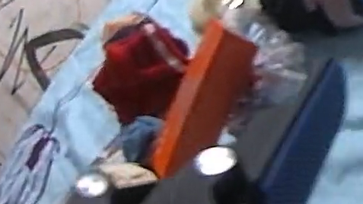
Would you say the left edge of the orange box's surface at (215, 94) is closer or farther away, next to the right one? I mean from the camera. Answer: closer
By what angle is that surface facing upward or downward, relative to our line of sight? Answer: downward by 19 deg
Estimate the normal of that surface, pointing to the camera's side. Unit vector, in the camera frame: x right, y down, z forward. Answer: [0.21, 0.33, -0.92]
